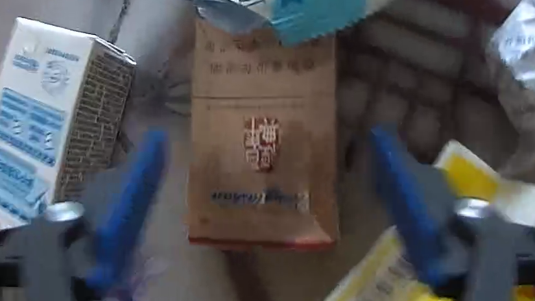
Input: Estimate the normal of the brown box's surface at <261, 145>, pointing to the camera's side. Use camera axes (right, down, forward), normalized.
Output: [-0.17, -0.04, -0.98]
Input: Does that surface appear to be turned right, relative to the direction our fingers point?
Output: no
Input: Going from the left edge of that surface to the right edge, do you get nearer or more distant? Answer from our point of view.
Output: nearer
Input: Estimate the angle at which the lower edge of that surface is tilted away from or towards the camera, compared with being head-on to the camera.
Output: 3° towards the camera
